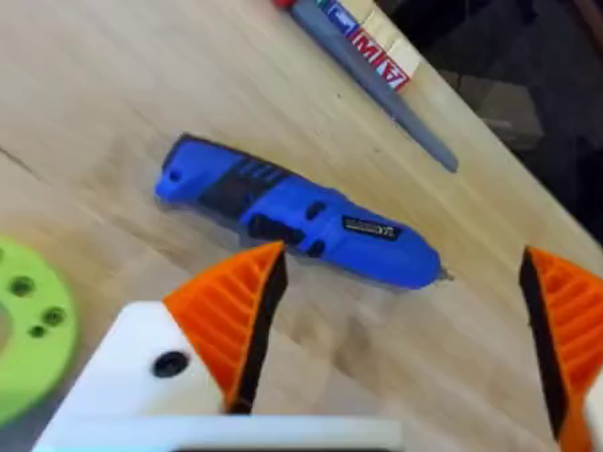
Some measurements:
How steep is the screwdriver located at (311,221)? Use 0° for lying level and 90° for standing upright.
3 degrees
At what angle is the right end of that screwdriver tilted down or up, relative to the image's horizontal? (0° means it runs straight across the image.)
down by 24 degrees
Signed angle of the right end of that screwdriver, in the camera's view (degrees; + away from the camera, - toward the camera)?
20
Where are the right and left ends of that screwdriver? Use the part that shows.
(444,278) and (165,157)
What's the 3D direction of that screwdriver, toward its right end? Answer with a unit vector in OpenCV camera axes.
x=0.87, y=0.38, z=0.30
